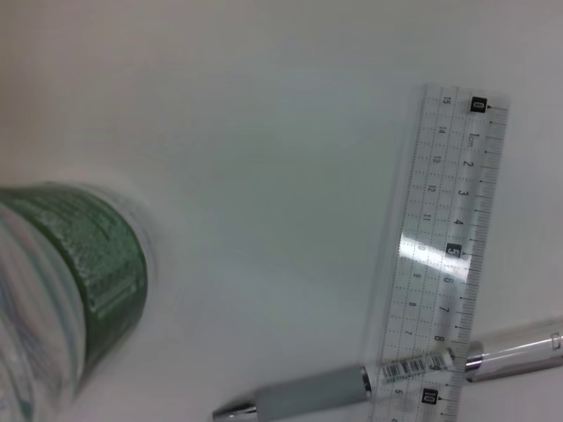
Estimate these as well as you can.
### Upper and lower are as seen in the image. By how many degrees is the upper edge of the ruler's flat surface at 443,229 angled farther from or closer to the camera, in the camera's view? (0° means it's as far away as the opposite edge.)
closer to the camera by 5 deg

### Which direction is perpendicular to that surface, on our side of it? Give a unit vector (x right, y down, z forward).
[-0.01, 0.05, -1.00]

